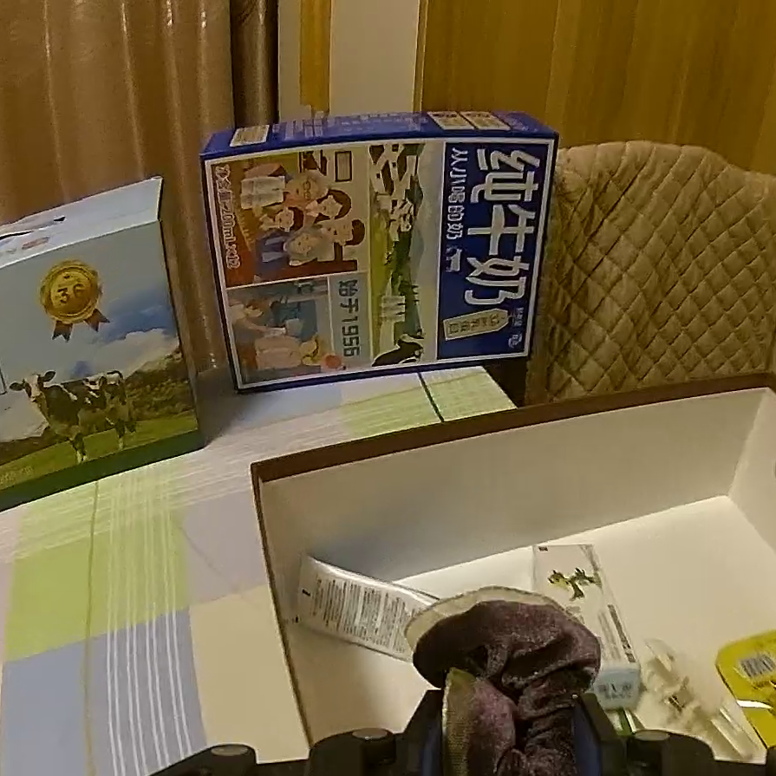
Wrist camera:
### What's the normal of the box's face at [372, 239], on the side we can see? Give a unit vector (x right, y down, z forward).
x=0.14, y=0.54, z=-0.83

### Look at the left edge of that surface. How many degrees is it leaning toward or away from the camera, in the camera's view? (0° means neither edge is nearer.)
7 degrees toward the camera

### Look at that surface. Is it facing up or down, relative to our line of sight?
down

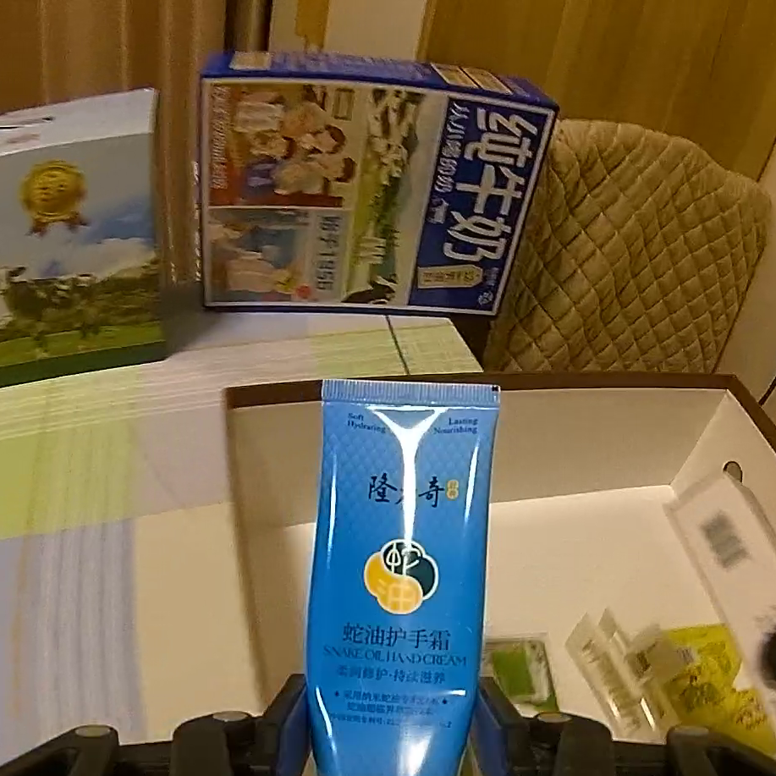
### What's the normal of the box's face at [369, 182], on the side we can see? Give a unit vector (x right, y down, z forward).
x=0.13, y=0.65, z=-0.75

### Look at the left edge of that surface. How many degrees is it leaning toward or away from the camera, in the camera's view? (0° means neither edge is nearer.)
6 degrees toward the camera

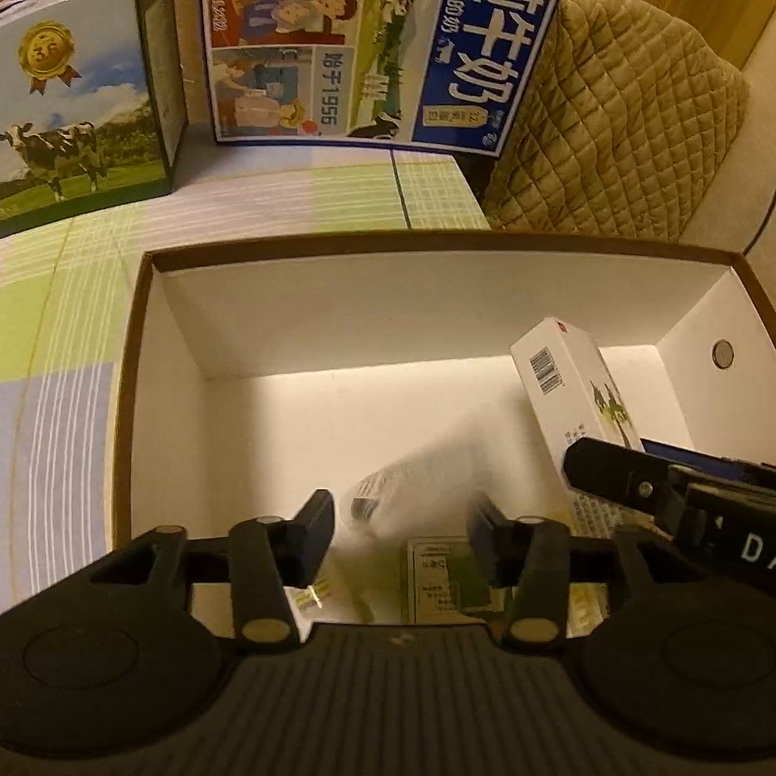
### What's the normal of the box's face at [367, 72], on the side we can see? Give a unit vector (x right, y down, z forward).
x=0.05, y=0.90, z=-0.43

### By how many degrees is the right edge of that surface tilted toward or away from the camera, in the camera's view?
0 degrees

